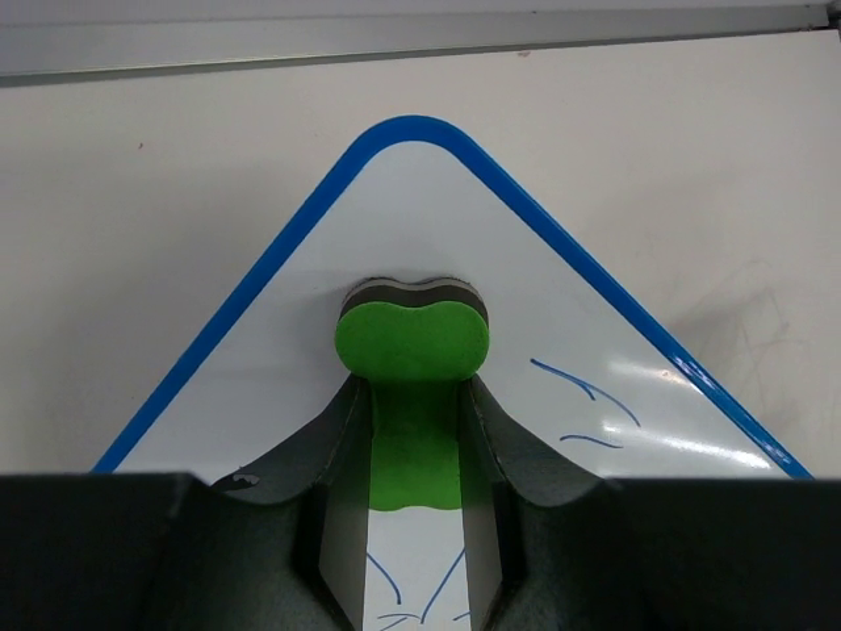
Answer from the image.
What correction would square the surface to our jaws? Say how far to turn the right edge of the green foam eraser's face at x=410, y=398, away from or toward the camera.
0 deg

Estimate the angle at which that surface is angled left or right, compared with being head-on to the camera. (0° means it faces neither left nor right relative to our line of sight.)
left by 2 deg

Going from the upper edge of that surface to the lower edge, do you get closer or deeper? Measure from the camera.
deeper

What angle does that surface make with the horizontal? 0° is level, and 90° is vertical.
38 deg

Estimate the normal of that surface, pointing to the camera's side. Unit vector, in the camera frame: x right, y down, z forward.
[-0.01, 0.41, -0.91]

